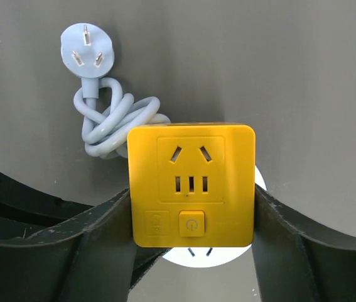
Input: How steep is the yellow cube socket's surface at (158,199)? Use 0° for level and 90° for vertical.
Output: 4°
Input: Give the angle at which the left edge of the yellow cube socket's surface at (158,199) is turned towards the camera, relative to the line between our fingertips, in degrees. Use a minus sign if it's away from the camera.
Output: -2
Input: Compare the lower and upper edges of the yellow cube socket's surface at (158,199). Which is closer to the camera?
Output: upper
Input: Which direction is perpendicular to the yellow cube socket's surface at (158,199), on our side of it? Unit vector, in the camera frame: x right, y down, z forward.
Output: [-0.12, 0.09, -0.99]
